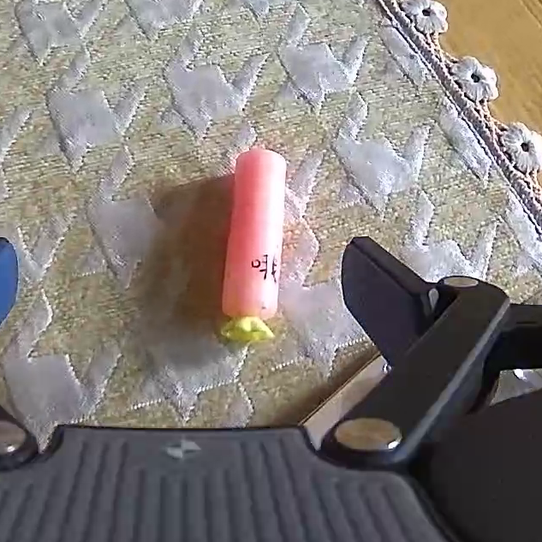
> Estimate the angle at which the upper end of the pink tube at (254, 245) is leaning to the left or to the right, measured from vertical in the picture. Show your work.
Ends: upper (264, 148); lower (242, 342)
Result: to the right by 6°
